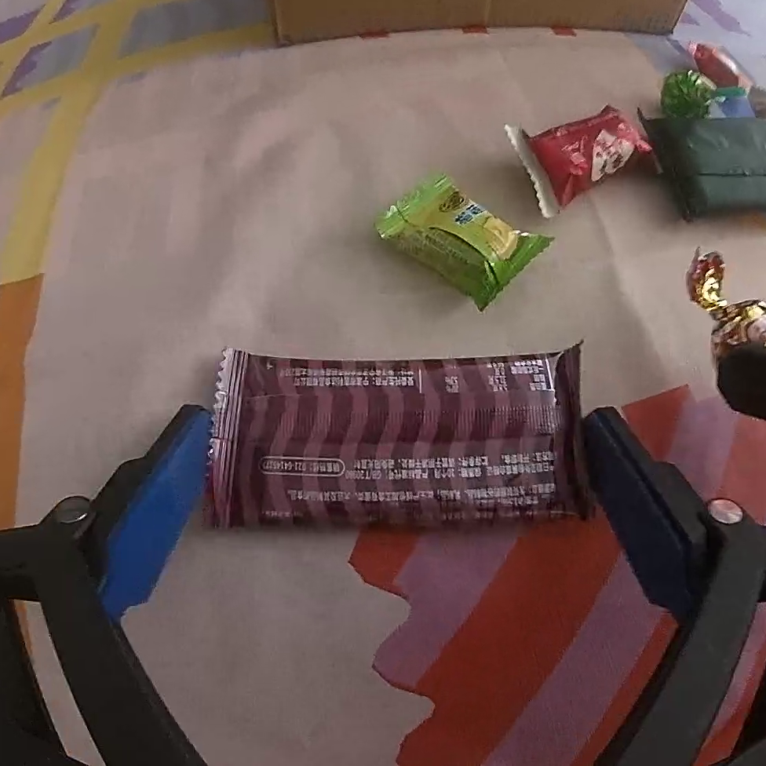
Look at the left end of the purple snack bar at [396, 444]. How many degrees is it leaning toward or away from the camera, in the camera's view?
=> 2° away.
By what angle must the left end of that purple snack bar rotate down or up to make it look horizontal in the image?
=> 0°.
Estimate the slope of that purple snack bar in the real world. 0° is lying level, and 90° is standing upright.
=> 3°.
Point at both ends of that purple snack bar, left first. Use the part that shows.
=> [207, 435] and [585, 436]
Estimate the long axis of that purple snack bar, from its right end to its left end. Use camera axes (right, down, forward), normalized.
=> (-1.00, 0.00, 0.06)
